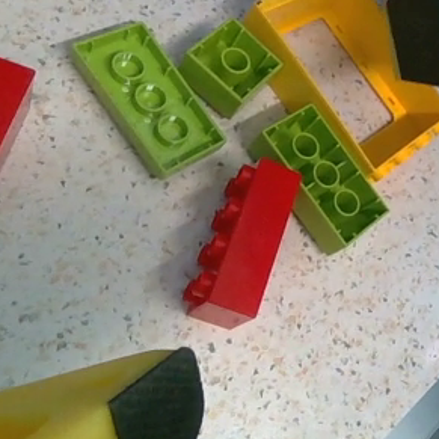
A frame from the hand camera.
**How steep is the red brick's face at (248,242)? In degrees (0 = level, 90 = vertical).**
2°

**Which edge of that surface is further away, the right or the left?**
Right

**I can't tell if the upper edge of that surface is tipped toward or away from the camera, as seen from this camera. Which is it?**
Away

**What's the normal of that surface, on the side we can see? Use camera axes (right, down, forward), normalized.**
[0.30, -0.25, -0.92]

